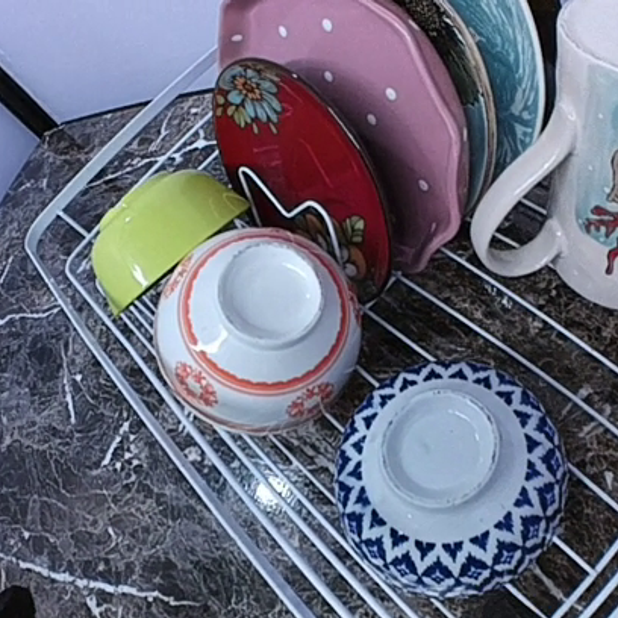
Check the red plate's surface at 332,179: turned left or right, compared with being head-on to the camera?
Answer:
left
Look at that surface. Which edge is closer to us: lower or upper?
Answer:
the upper edge
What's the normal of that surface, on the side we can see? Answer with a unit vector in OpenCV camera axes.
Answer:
x=-0.82, y=0.47, z=-0.33
